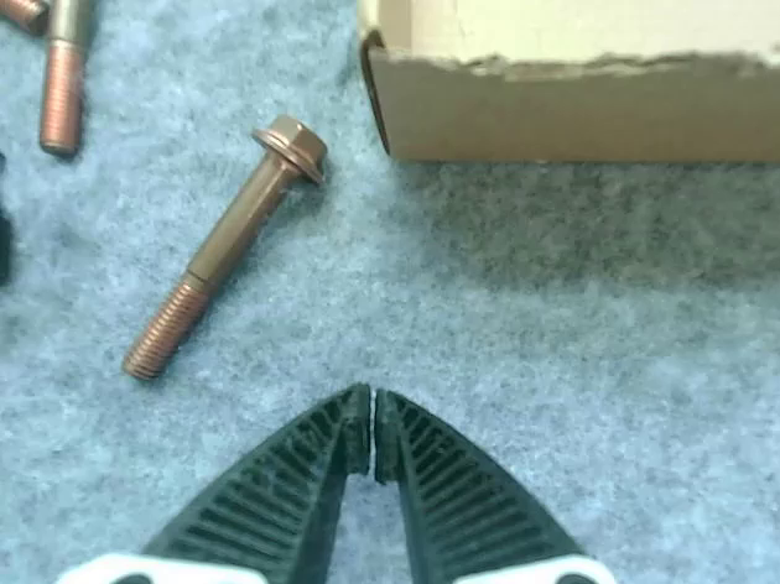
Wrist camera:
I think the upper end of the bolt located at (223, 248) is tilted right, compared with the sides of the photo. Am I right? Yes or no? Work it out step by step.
Ends: upper (305, 127); lower (135, 377)
Result: Yes.
